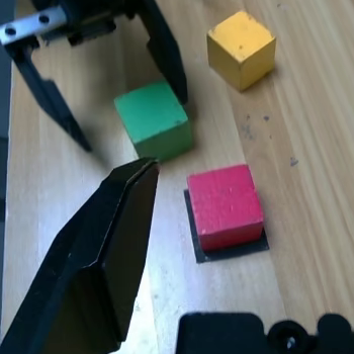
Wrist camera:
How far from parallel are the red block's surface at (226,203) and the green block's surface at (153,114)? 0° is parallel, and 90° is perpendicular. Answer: 3°
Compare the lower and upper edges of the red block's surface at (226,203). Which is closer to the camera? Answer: lower
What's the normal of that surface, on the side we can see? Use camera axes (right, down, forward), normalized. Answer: (-0.12, -0.40, -0.91)
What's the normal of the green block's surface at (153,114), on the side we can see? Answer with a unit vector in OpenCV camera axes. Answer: (-0.10, -0.44, -0.89)
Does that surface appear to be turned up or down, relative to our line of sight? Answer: up
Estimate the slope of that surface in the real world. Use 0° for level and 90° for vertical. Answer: 1°
